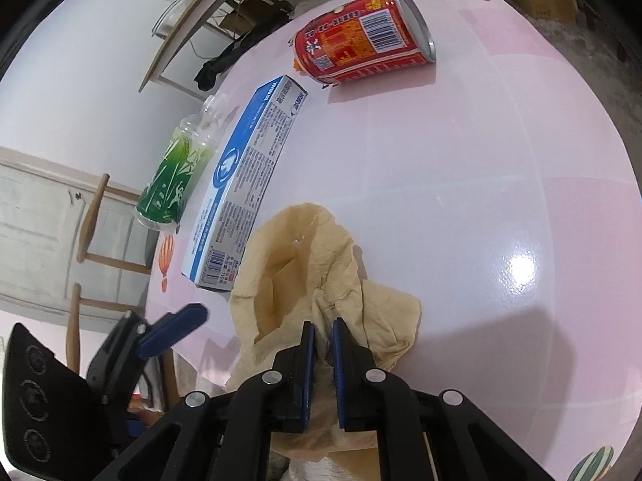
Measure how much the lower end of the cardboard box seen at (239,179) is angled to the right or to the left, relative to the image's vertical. 22° to the left
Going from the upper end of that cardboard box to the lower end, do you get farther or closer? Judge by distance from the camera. closer
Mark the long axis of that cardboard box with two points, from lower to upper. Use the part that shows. (203,288) and (289,77)
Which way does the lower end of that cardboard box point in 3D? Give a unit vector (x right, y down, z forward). [-0.31, 0.94, -0.10]
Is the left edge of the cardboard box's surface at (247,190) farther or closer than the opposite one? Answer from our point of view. closer
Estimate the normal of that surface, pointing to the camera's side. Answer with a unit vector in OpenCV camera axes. [0.76, 0.17, -0.63]
